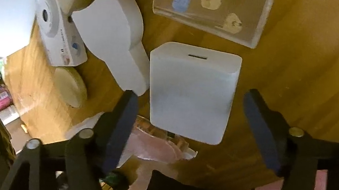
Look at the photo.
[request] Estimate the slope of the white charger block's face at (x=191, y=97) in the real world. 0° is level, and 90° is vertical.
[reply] 2°
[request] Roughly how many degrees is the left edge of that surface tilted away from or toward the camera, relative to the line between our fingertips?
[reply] 18° away from the camera
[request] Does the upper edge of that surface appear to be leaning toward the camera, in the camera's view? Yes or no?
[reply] yes
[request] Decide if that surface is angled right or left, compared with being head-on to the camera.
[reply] left
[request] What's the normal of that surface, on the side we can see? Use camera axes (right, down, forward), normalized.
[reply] (-0.40, 0.47, -0.79)
